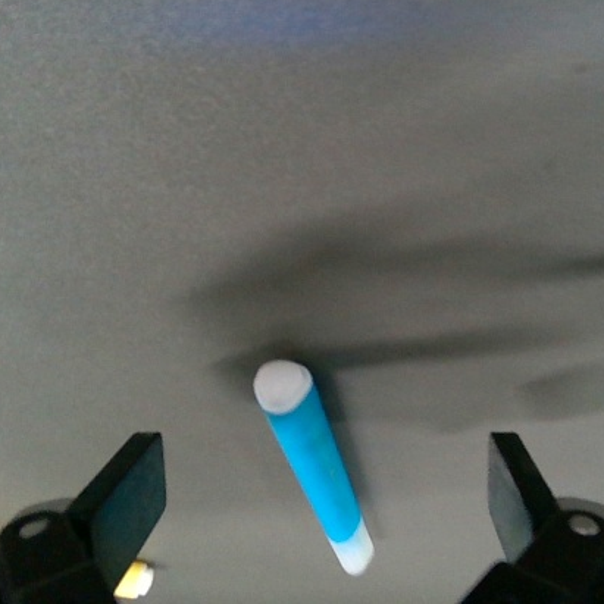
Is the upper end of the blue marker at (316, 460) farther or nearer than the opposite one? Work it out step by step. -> Ends: upper (273, 360); lower (364, 571)
Axis, lower to upper (right, down, forward): [-0.23, -0.68, -0.70]
Result: Nearer
